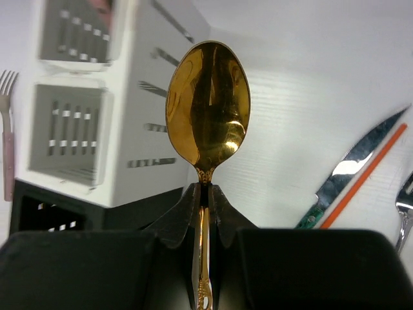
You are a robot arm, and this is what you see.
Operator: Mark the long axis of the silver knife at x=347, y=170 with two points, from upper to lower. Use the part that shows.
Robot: x=402, y=101 and x=299, y=230
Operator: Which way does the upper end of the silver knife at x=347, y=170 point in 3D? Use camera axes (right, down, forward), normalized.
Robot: (0.54, -0.82, -0.20)
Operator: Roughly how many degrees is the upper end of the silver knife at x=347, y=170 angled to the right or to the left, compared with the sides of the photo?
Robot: Right by 39°
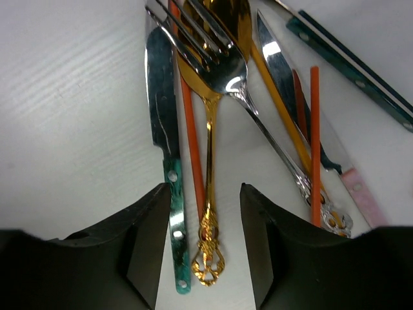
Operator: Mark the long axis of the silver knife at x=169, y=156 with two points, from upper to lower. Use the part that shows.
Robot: x=153, y=17 and x=186, y=293
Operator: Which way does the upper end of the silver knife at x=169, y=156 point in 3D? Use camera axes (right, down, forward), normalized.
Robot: (-0.07, -0.95, -0.30)
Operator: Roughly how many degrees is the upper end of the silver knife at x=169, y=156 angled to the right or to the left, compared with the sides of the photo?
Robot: Left by 7°
